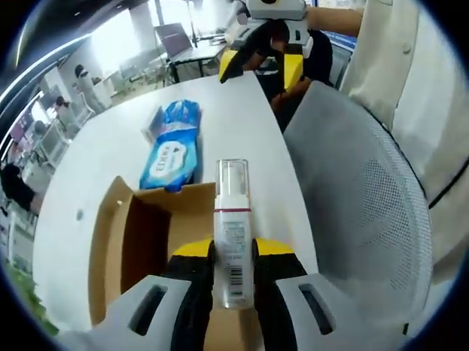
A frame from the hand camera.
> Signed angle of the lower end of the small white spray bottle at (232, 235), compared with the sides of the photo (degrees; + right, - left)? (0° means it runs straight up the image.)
2
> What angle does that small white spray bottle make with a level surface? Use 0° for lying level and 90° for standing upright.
12 degrees
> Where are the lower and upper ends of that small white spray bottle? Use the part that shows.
(235, 308) and (230, 159)
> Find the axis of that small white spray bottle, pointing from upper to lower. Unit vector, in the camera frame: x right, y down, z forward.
x=0.03, y=0.92, z=-0.39
